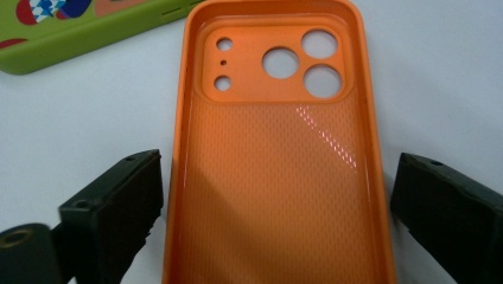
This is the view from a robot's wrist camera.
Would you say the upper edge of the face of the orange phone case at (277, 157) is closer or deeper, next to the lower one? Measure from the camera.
deeper
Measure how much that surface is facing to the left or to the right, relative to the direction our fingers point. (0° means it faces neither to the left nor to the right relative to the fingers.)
5 degrees to the left
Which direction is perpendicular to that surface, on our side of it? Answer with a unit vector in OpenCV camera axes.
x=-0.06, y=-0.29, z=-0.95
